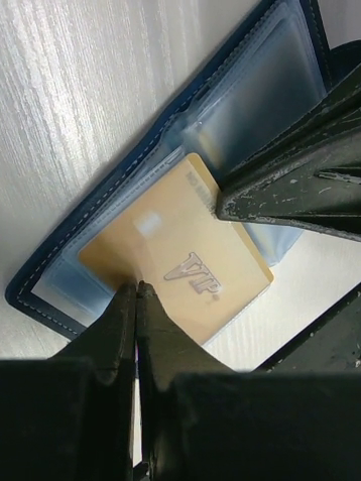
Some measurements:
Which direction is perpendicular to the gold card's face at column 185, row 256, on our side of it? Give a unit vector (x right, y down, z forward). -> [0.50, 0.44, -0.74]
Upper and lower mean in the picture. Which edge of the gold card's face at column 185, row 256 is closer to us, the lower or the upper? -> Upper.
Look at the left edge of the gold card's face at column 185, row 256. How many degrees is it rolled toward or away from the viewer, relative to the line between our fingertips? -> 25 deg toward.
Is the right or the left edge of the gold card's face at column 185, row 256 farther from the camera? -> Right.
